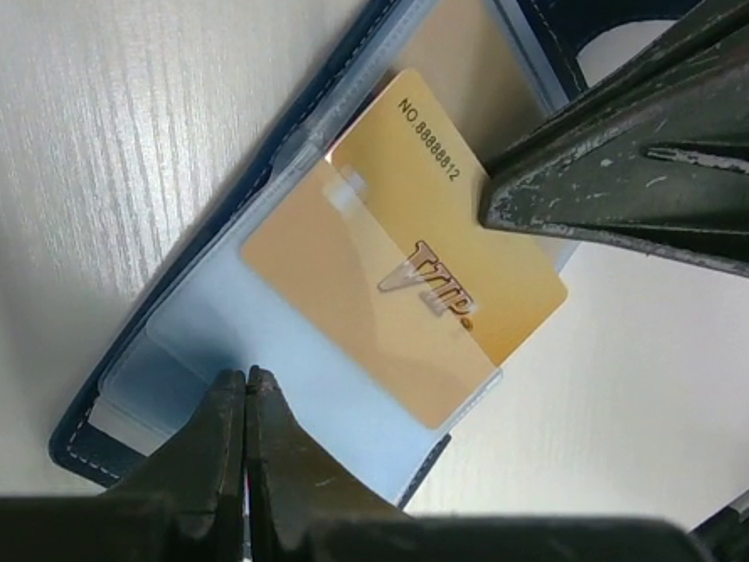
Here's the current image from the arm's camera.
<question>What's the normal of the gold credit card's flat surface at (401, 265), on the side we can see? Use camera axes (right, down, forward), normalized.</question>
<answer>[0.50, 0.32, -0.81]</answer>
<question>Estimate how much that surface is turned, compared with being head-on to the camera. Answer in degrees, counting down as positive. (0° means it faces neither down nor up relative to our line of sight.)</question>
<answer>21</answer>
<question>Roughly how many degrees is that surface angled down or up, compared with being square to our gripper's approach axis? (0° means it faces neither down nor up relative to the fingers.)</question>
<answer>Up by 28°</answer>
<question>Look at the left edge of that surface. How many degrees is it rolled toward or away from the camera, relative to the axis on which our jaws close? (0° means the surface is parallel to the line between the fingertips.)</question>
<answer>Toward by 20°</answer>
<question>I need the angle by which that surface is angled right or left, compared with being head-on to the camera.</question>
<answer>Right by 34°</answer>
